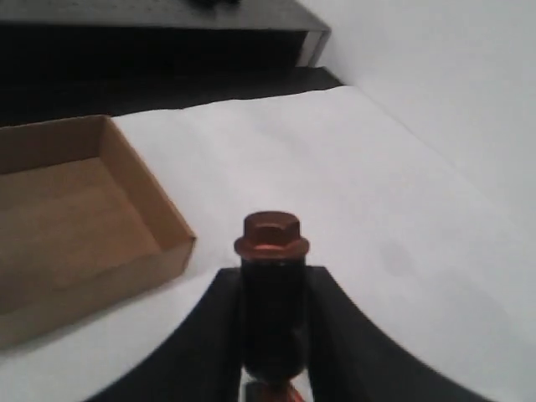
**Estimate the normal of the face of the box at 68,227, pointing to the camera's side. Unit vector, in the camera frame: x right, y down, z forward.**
x=0.36, y=-0.63, z=-0.69

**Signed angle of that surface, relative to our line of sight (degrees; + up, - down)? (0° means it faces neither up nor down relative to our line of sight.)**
36

